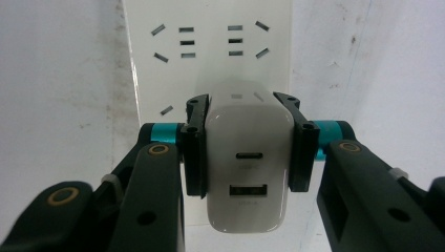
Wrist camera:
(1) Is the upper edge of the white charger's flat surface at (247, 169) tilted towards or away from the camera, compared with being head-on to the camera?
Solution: towards
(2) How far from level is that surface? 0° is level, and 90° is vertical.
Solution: 4 degrees
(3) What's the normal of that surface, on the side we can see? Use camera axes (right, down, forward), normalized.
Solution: (0.01, 0.31, -0.95)
